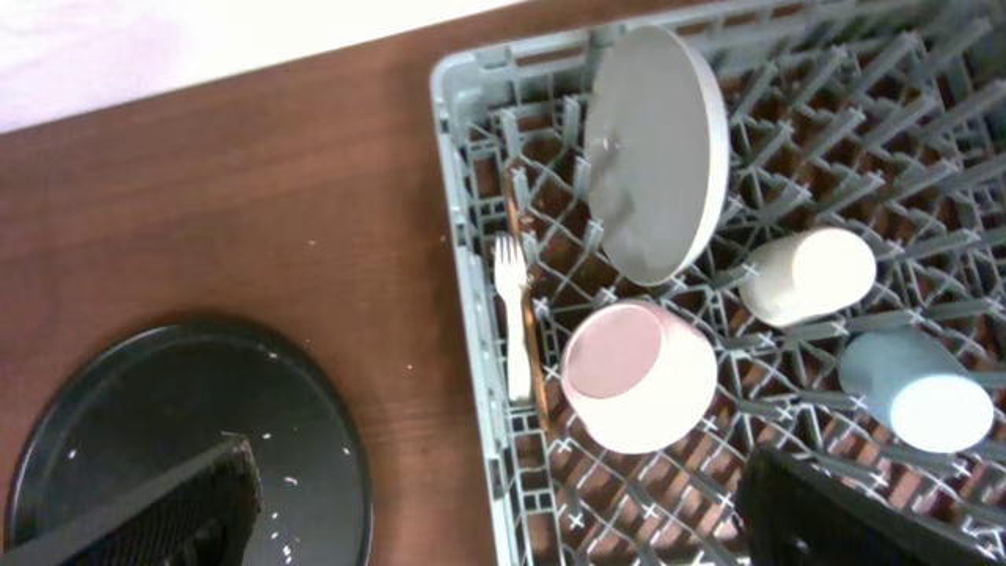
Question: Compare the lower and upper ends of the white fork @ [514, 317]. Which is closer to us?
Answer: The upper end

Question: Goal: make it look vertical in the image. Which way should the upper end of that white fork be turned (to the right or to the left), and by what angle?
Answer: Turn it 5° to the right

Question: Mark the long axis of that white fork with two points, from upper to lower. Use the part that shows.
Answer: [507, 234] and [521, 401]

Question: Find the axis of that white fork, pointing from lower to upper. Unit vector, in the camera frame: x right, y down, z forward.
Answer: x=-0.08, y=-0.96, z=-0.26

